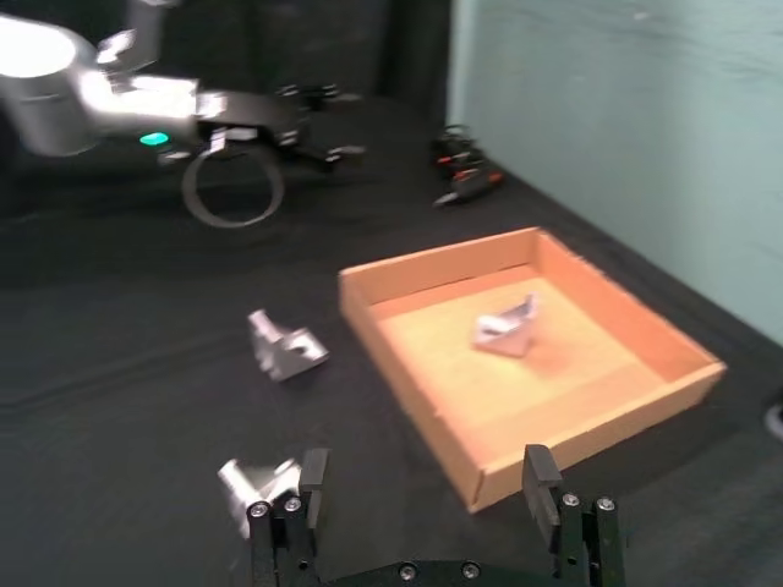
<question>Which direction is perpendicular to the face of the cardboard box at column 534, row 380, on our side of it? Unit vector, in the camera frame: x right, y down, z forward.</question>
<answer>[0.07, -0.78, -0.62]</answer>
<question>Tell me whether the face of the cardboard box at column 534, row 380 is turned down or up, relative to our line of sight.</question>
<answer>Up</answer>
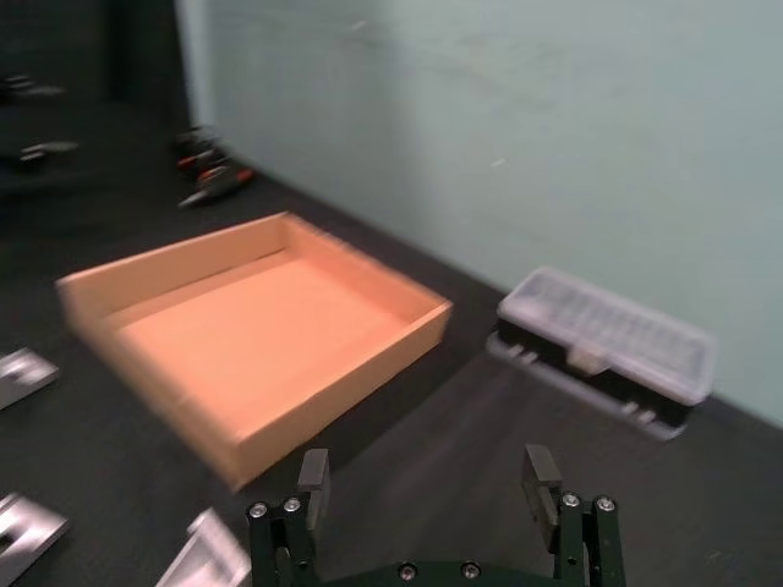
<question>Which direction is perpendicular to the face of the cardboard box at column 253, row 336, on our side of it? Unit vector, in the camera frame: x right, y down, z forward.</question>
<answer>[0.17, -0.82, -0.55]</answer>
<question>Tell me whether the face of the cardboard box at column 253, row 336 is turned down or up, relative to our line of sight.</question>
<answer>Up</answer>
